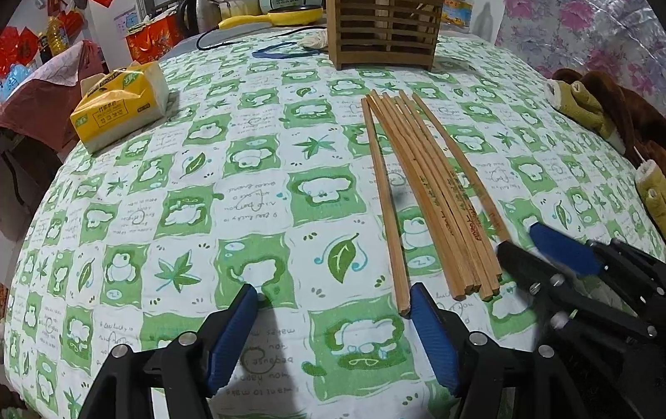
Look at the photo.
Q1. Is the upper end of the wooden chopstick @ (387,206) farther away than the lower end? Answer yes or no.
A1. yes

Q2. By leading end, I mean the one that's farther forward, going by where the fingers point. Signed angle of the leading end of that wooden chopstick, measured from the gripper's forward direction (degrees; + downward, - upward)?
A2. -39

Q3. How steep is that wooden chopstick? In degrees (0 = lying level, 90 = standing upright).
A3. 0 degrees

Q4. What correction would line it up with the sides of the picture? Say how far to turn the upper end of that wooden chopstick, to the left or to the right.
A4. turn it 11 degrees right

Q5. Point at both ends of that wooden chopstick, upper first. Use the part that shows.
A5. (362,98) and (404,315)

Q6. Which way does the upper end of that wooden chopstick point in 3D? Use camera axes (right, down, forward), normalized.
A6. (-0.02, -0.78, 0.62)

